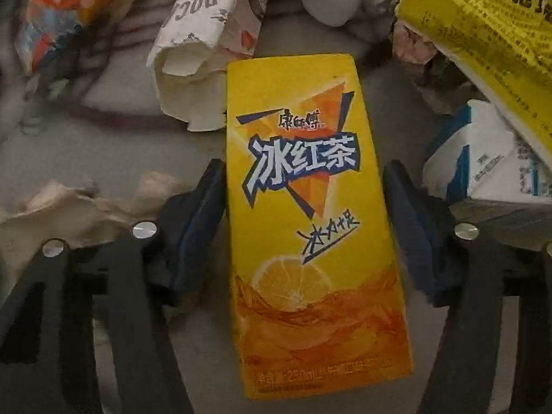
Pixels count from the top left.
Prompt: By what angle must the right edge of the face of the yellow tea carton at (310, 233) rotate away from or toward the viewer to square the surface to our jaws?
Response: 0 degrees

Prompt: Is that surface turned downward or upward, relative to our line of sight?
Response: Upward

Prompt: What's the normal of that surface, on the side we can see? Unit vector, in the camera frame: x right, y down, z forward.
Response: [-0.07, -0.22, -0.97]

